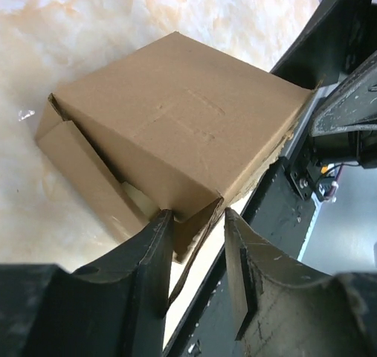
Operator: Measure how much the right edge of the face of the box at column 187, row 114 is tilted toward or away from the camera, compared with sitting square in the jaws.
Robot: 7 deg away
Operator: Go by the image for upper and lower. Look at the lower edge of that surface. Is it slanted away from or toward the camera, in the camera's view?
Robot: toward
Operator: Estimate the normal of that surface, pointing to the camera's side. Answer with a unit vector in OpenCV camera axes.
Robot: x=0.08, y=-0.63, z=-0.77
